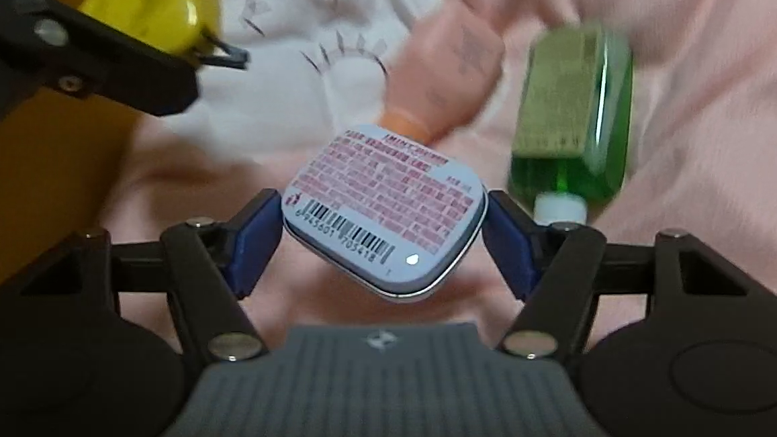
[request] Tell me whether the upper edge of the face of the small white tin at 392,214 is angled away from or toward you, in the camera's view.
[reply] away from me
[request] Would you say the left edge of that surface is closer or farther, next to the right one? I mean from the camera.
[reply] farther
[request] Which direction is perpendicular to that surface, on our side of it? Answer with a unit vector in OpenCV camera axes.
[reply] x=-0.15, y=-0.51, z=-0.85
